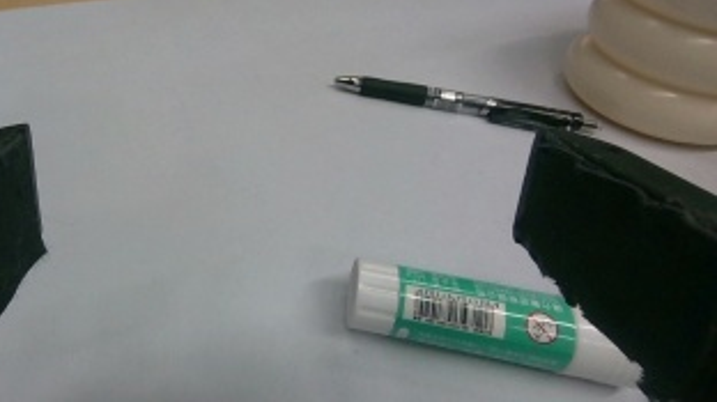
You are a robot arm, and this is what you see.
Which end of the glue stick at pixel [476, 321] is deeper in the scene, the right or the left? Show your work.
Ends: right [640, 358]; left [349, 292]
Axis, left to right (right, down, forward): [0.97, 0.19, 0.13]
Result: Right

